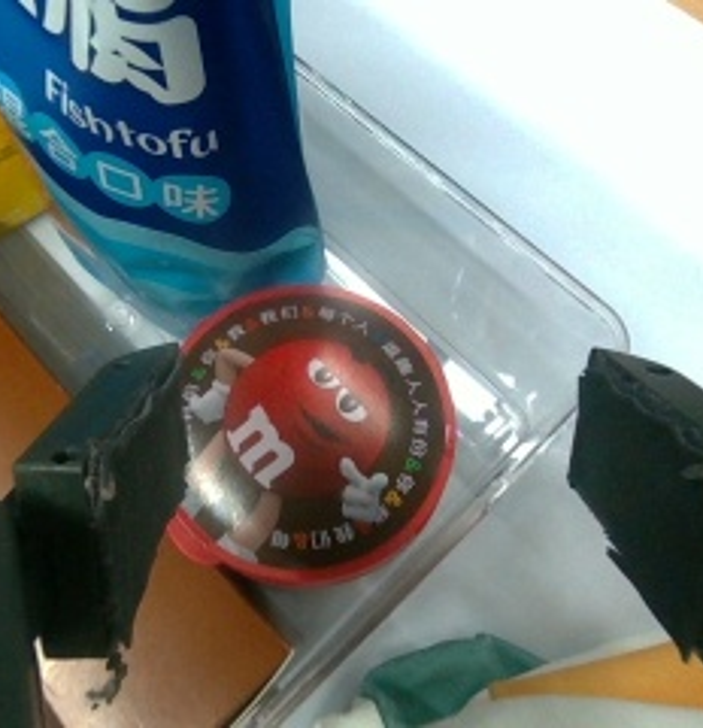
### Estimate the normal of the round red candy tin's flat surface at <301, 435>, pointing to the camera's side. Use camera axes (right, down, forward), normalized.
[-0.02, -0.28, -0.96]

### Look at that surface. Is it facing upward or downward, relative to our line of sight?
up

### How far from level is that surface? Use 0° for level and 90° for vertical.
5 degrees

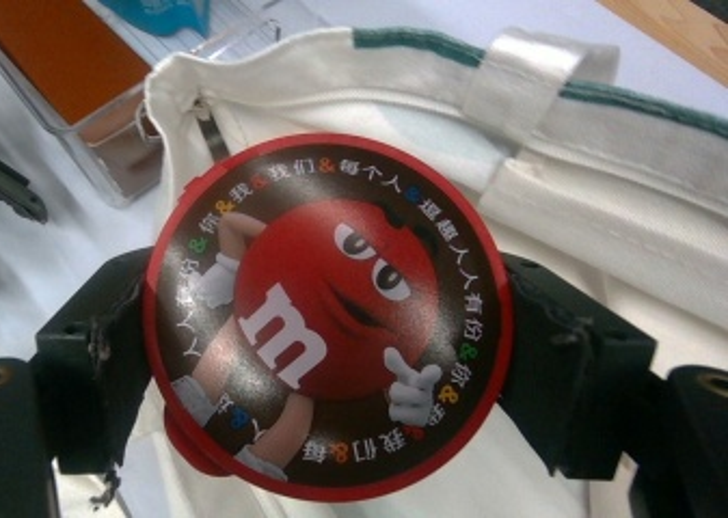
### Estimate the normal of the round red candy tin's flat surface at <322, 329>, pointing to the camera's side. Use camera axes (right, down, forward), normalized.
[0.17, -0.15, -0.97]

